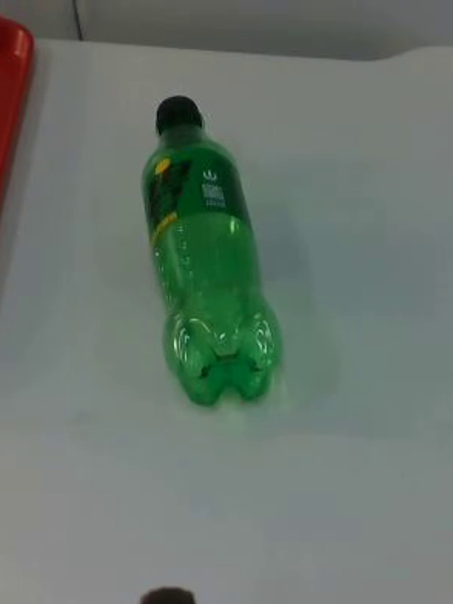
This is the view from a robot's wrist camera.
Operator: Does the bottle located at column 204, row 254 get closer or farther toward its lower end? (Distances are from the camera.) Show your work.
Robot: Ends: lower column 230, row 402; upper column 176, row 96
Axis, upper to lower (right, down, forward): (0.15, 0.78, -0.61)
Result: closer
